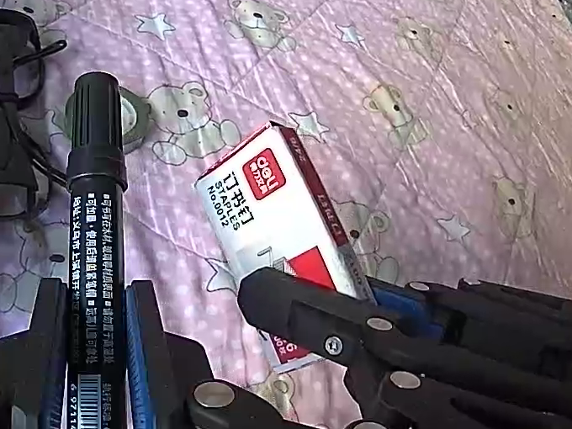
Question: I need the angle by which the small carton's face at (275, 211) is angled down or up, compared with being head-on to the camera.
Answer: Down by 7 degrees

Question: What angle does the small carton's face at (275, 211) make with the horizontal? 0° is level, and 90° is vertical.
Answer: 63 degrees

